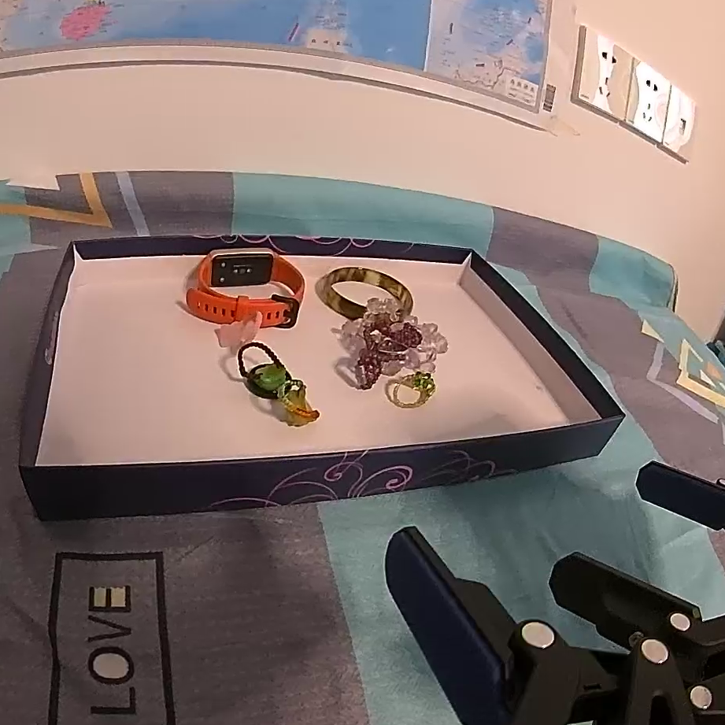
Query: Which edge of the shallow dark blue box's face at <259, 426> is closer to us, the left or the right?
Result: left
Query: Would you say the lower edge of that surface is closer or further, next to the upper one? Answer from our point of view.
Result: closer
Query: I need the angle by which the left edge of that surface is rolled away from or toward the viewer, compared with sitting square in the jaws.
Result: 1° toward
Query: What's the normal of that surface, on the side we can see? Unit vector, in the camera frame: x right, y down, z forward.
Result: (0.26, -0.77, -0.59)
